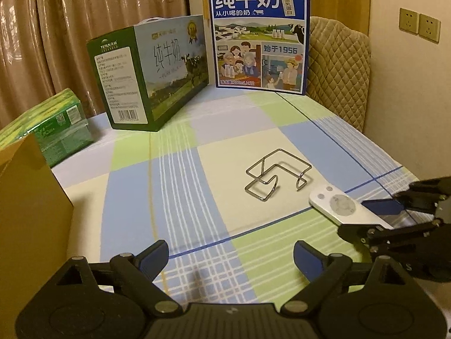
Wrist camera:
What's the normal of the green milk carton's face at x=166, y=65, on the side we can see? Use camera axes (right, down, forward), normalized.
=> [0.95, 0.15, -0.28]
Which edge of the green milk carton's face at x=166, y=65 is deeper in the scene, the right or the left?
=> The right edge.
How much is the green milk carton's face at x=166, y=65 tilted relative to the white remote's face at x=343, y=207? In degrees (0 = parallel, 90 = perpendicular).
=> 87°.
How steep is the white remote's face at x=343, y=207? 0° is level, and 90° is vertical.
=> 4°.
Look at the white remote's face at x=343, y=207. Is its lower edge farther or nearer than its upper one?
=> Nearer.
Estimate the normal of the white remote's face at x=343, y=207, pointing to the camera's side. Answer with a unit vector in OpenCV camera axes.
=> [-0.13, -0.76, -0.63]
